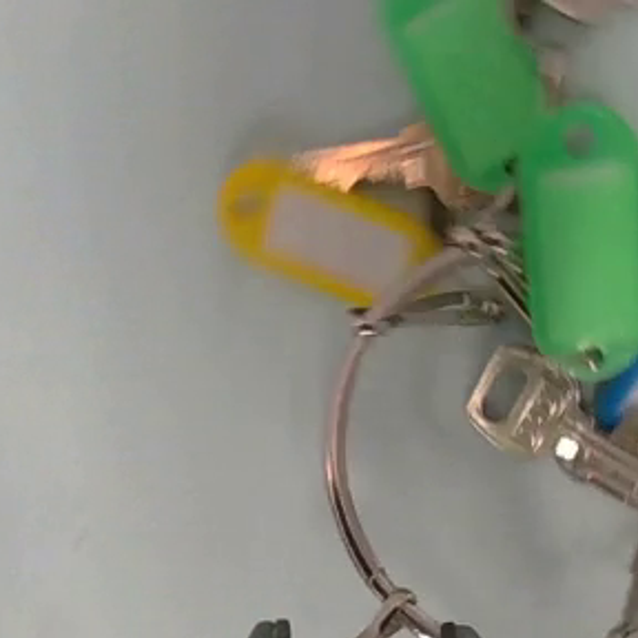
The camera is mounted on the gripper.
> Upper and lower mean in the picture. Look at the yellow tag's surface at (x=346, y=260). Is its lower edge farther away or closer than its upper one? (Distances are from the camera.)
farther away
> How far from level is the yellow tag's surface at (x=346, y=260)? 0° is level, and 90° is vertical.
12°
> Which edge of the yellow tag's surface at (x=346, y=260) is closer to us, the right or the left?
right
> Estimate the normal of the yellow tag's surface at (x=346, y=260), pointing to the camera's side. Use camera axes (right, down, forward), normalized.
[-0.21, 0.32, -0.93]
